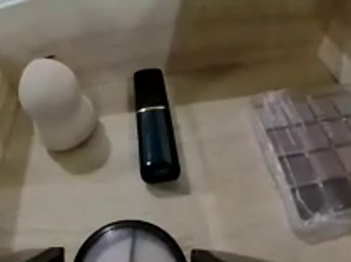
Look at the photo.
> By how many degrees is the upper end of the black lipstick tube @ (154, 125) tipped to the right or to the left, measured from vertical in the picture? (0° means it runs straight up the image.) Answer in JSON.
{"direction": "left", "degrees": 8}
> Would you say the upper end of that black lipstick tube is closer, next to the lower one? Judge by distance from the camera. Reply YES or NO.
NO
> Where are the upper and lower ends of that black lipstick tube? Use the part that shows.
(145, 68) and (162, 183)
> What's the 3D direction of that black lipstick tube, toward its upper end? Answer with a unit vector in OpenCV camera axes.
x=-0.16, y=-0.83, z=0.53
